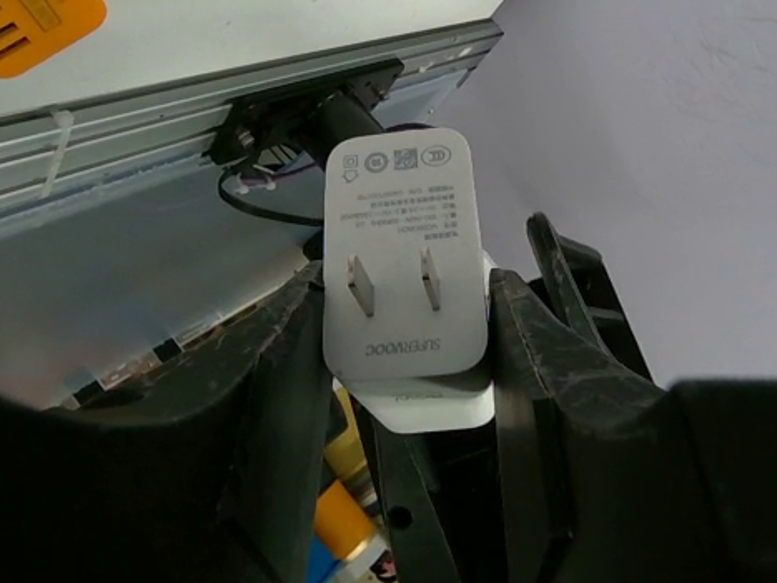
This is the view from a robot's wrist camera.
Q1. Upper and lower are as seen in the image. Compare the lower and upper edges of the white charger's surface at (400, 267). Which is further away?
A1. upper

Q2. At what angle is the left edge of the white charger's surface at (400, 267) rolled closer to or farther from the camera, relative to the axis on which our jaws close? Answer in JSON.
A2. {"direction": "farther", "degrees": 3}

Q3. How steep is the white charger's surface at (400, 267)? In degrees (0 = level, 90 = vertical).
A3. 76 degrees

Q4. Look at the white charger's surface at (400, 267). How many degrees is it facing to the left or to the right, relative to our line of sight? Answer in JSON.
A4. {"direction": "left", "degrees": 7}

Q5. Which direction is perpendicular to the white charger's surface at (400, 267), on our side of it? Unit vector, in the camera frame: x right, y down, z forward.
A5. x=-0.13, y=-0.29, z=-0.95

